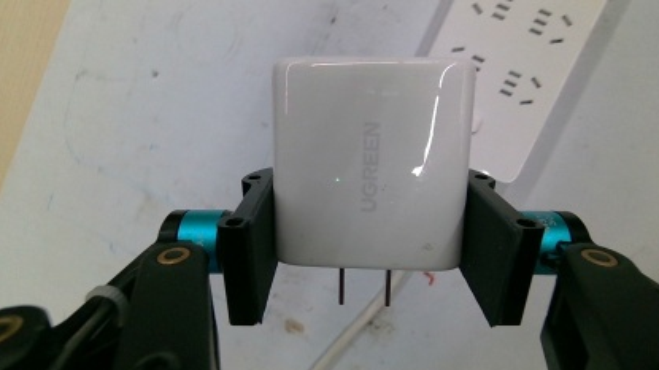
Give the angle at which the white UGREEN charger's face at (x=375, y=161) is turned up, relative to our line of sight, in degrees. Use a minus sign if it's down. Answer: -5
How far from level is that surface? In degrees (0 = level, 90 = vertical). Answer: 9°
